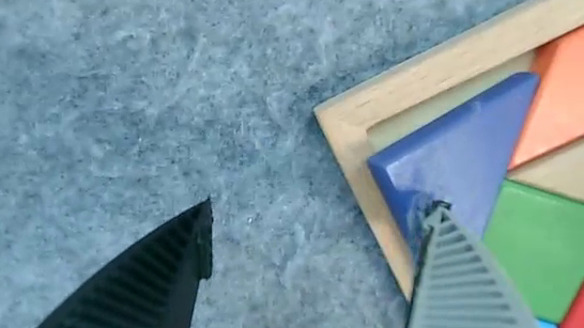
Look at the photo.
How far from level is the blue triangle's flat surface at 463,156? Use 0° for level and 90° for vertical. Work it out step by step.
Normal (right, down, forward): x=0.19, y=0.24, z=-0.95
Up: x=0.09, y=0.30, z=-0.95
Result: 7°
